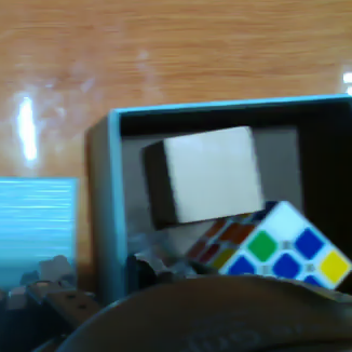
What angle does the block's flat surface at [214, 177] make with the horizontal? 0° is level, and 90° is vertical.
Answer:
1°
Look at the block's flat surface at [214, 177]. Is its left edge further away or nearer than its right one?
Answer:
nearer
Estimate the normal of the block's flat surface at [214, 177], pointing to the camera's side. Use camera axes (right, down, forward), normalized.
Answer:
(0.31, -0.03, -0.95)
